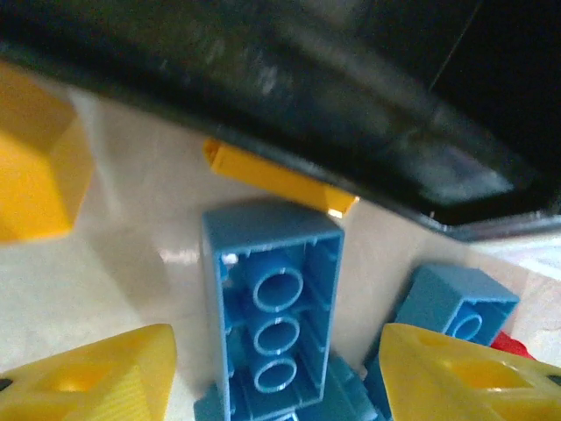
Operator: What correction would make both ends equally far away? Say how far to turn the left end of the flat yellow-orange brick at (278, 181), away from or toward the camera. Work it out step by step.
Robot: Ends: left (200, 151); right (354, 210)
Axis, right to left (right, down, forward): [-0.83, -0.28, -0.48]
Result: turn it 28 degrees away from the camera
